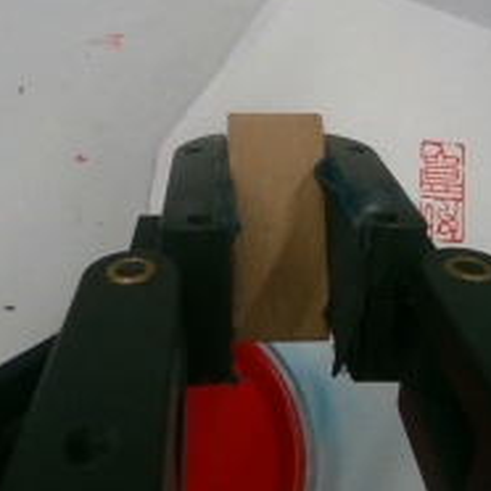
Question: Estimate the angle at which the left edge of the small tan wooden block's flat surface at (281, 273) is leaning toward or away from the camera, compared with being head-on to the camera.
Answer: Toward the camera by 8°.

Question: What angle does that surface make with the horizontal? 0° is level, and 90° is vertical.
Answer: 21°.

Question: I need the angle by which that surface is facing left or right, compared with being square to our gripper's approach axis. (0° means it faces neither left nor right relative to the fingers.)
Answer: Right by 4°.

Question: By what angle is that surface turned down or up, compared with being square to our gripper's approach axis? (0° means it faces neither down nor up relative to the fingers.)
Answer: Up by 15°.

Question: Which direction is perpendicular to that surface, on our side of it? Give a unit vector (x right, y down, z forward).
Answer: (0.07, 0.08, -0.99)

